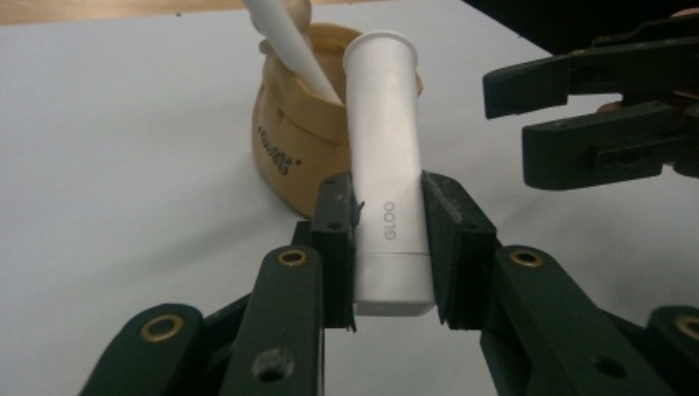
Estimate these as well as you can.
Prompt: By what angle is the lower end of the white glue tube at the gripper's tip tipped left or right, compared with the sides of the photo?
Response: 4° right

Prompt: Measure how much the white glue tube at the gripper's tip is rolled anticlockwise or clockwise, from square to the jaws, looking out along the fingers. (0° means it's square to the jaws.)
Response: 1° anticlockwise

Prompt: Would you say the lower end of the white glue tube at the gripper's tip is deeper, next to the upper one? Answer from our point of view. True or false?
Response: False

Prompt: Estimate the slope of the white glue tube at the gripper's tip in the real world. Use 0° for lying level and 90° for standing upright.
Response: 19°

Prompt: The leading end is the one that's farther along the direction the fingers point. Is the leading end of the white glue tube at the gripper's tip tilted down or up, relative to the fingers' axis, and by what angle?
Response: 50° up

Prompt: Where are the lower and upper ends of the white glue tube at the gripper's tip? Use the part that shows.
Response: (396,316) and (378,31)

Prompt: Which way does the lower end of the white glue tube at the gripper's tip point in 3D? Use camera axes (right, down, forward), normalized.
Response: x=0.02, y=0.92, z=-0.38

